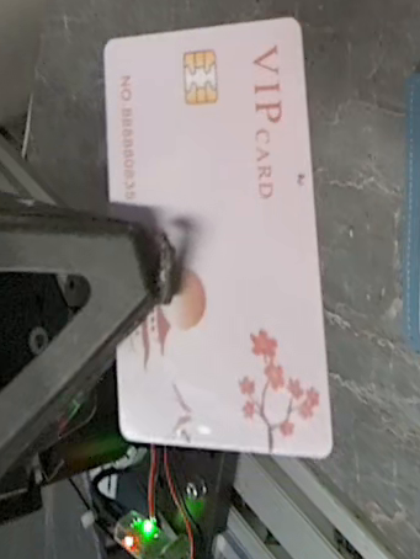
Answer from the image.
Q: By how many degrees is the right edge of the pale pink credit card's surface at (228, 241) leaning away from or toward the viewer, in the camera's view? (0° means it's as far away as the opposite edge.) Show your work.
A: Normal (right, down, forward): x=-0.55, y=0.26, z=-0.79
Result: 33 degrees toward the viewer
